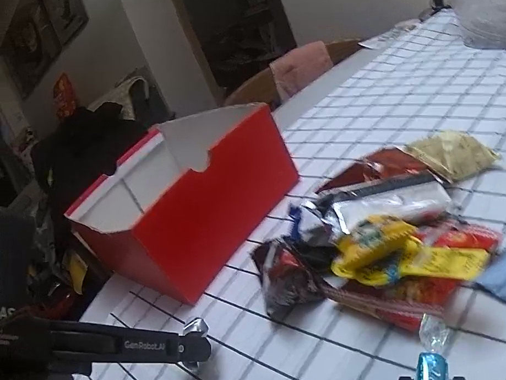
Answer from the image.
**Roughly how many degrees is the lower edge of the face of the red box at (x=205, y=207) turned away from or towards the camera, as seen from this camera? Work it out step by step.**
Normal (right, down, forward): [0.64, 0.02, -0.77]
Result: away by 3 deg

